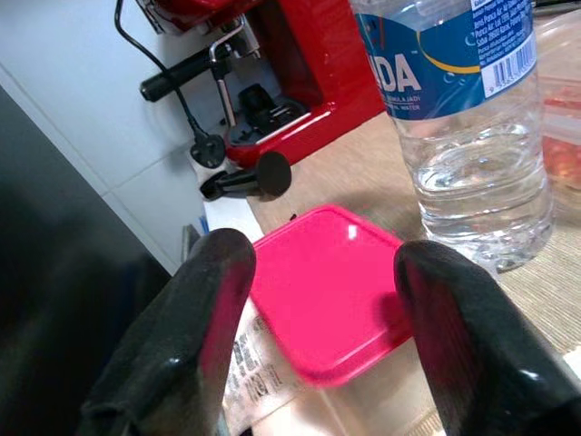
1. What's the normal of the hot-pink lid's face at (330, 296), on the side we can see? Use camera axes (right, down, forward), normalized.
x=-0.30, y=-0.80, z=-0.52
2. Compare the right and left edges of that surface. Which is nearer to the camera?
right
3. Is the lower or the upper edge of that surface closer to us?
lower
